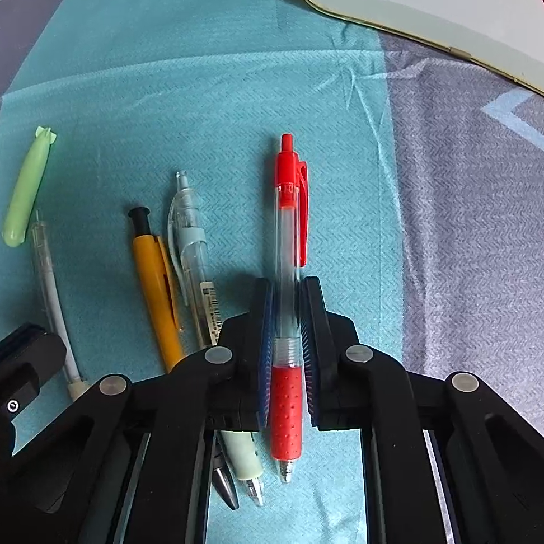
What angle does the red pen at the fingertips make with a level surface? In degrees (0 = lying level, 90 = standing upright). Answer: 5 degrees
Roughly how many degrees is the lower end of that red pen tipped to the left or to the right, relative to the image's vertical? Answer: 1 degree to the left
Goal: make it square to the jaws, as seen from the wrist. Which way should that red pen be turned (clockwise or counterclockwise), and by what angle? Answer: turn it 2 degrees counterclockwise
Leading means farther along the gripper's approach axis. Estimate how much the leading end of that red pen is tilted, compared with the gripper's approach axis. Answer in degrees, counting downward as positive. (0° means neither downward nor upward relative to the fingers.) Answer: -51
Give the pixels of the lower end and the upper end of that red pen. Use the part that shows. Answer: x=283, y=482 and x=292, y=134
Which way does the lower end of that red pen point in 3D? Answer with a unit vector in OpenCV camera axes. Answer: x=-0.04, y=0.98, z=-0.21
